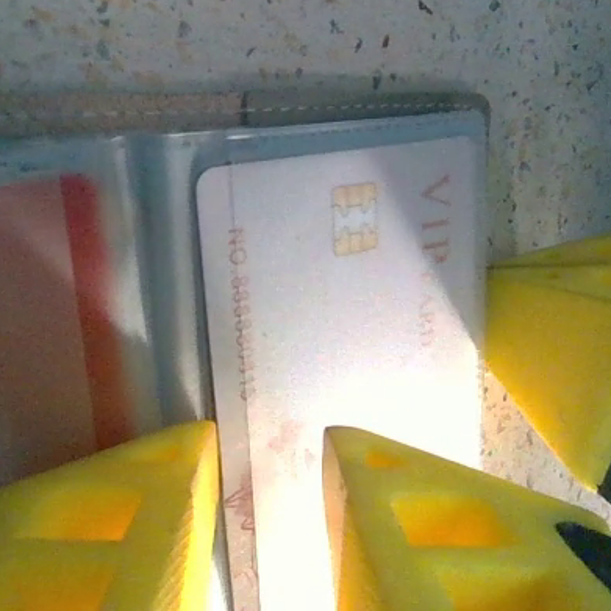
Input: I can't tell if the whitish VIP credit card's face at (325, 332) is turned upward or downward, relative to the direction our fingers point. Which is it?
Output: Upward
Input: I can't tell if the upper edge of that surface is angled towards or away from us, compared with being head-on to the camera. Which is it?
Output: Towards us
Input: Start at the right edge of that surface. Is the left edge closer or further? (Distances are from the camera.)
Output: Closer
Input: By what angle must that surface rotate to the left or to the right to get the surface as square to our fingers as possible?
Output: Turn it 34° to the left
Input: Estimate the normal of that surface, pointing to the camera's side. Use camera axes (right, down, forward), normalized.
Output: [0.58, 0.22, -0.78]
